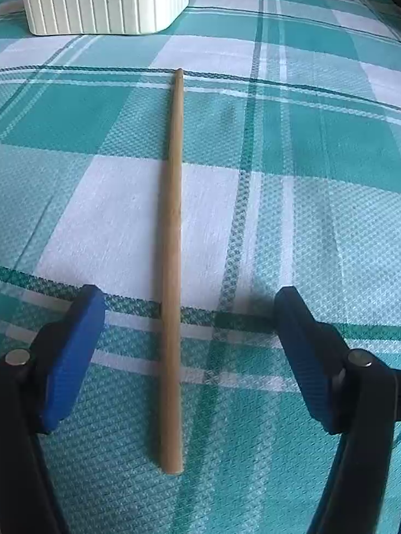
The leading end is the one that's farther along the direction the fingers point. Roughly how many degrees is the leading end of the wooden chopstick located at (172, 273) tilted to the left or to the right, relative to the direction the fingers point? 0 degrees
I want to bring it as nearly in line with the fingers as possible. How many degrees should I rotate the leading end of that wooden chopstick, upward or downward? turn it 35 degrees downward
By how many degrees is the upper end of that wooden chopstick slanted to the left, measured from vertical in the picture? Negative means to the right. -1
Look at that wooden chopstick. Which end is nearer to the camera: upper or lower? the lower end
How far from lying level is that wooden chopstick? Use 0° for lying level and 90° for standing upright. 0 degrees
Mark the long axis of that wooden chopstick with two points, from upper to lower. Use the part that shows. (178, 69) and (169, 473)
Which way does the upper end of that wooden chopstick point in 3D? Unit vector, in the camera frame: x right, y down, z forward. (-0.03, -0.88, 0.48)
